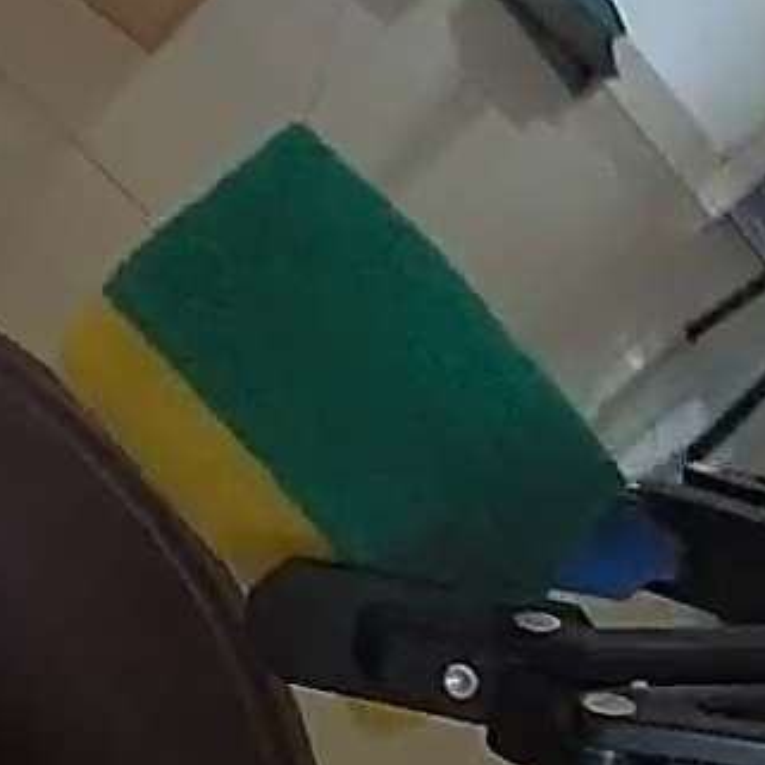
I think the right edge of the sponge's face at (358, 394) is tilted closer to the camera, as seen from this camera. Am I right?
no
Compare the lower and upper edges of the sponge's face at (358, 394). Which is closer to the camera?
lower
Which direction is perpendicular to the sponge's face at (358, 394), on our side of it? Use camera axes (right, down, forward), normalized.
[0.45, -0.39, -0.80]
